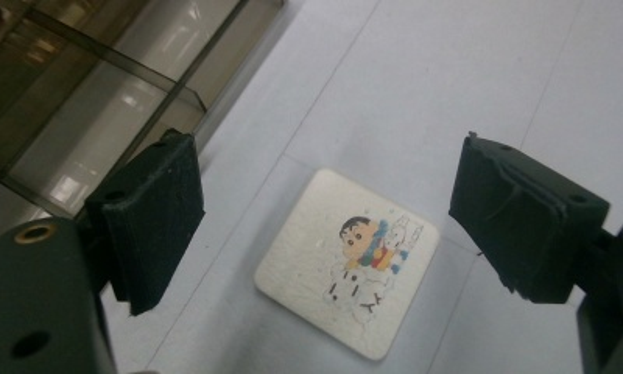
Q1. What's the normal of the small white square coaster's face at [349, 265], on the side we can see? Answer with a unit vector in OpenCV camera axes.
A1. (-0.02, -0.31, -0.95)

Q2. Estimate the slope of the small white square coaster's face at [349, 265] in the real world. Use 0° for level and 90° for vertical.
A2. 0 degrees

